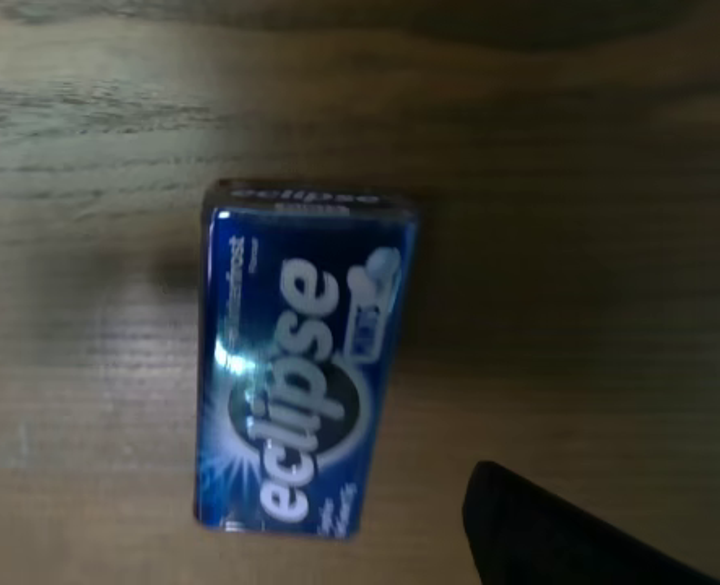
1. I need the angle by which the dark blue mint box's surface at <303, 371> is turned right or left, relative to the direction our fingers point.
Left by 2 degrees.
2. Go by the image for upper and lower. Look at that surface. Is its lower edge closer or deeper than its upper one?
Deeper.
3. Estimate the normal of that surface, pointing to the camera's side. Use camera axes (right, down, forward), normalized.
x=0.18, y=0.39, z=-0.90
